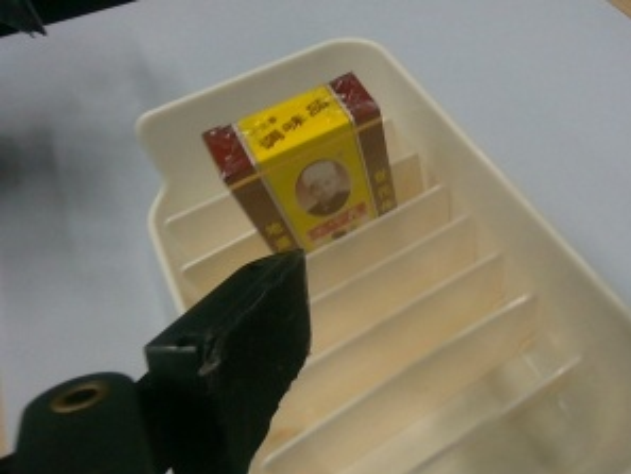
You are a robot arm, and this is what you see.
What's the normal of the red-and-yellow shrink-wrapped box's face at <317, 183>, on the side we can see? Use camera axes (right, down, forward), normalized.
(0.39, 0.72, -0.57)

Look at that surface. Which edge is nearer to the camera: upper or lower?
upper

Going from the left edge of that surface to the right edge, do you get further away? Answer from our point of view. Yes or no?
yes

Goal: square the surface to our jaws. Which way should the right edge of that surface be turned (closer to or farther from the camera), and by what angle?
turn it 32° closer to the camera

